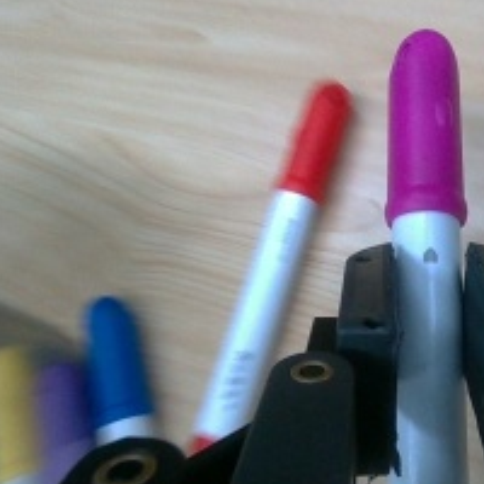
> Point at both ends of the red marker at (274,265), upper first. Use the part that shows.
(336,82) and (211,456)
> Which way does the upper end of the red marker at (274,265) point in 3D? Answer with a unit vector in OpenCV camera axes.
x=0.32, y=-0.92, z=0.21
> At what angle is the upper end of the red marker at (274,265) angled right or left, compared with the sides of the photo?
18° right
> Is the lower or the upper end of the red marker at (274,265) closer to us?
Lower
